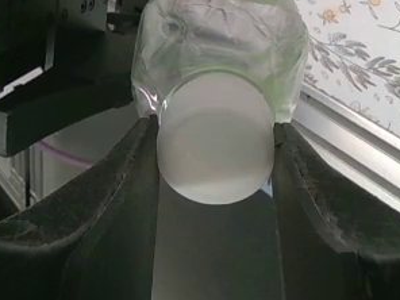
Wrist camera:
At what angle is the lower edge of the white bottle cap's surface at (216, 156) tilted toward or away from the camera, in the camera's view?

30 degrees away

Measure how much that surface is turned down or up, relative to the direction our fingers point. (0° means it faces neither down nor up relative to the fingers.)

30 degrees up

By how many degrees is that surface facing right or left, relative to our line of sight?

0 degrees

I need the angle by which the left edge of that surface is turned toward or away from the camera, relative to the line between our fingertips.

1 degree toward

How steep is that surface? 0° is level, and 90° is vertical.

46 degrees

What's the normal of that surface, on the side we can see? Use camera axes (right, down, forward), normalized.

(-0.03, 0.48, -0.88)

